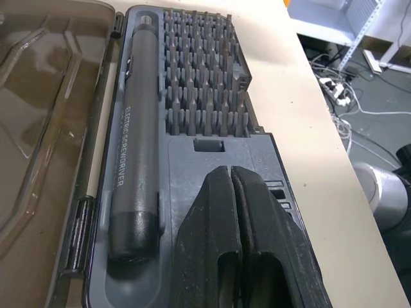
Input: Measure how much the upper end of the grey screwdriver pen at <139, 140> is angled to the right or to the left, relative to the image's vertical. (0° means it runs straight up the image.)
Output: 4 degrees to the right
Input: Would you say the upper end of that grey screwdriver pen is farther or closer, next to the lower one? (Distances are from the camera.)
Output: farther
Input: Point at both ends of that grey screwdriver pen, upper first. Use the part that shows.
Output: <148, 16> and <130, 260>
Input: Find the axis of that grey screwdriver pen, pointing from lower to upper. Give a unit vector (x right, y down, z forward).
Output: x=-0.09, y=-0.81, z=0.58
